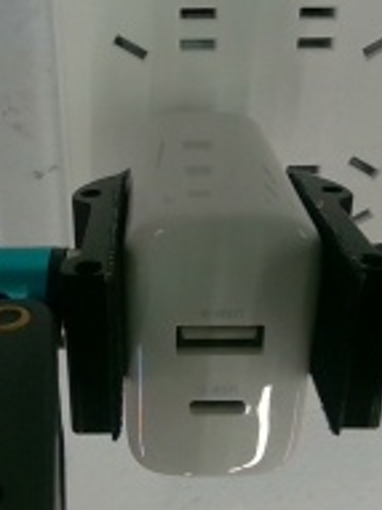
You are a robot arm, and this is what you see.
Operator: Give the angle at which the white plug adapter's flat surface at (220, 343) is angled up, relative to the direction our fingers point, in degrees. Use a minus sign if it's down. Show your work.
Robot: Normal (right, down, forward): (0.09, 0.44, -0.89)
Fingers: (-0.08, -0.41, 0.91)
Result: -2
